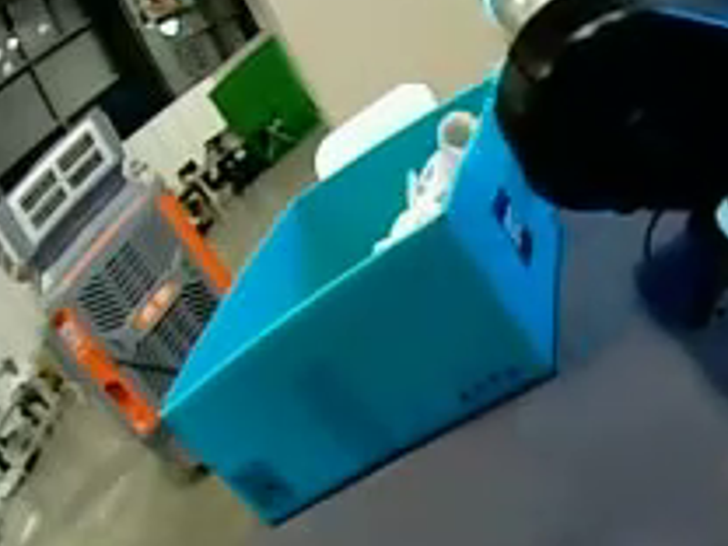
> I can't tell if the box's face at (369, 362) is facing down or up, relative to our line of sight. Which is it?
down
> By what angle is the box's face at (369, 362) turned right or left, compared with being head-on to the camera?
13° left
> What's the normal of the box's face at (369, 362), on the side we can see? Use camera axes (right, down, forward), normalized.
x=-0.21, y=0.51, z=-0.84
